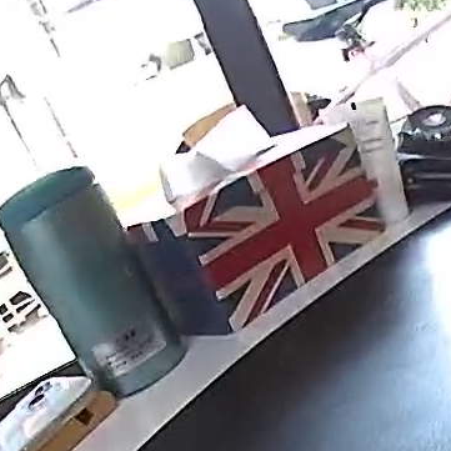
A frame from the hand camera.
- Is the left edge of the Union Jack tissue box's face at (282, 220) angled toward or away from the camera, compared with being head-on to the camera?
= toward the camera
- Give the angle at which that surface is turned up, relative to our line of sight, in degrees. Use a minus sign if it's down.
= 4
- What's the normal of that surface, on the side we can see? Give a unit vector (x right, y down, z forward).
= x=0.59, y=-0.07, z=-0.81
